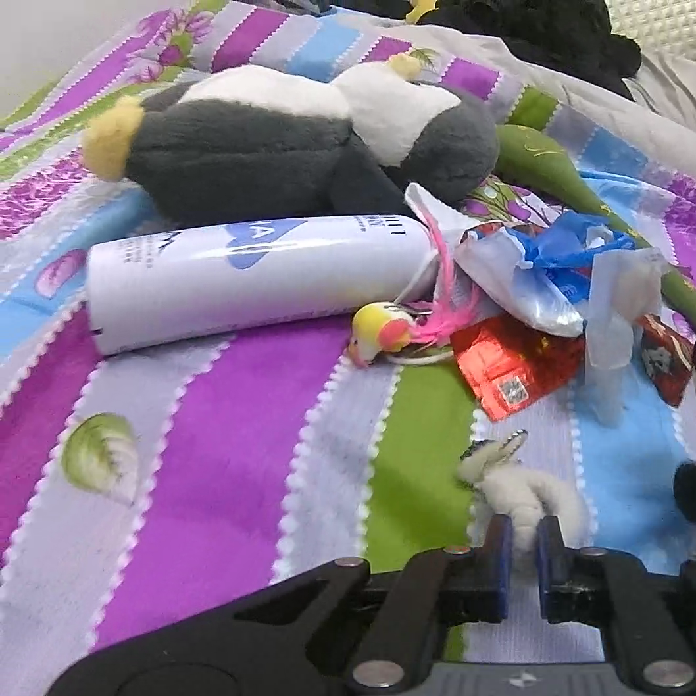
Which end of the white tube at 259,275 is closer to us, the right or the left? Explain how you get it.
Ends: left 87,307; right 436,259
Axis, right to left (right, down, forward): (-0.93, 0.15, -0.34)
Result: Left.

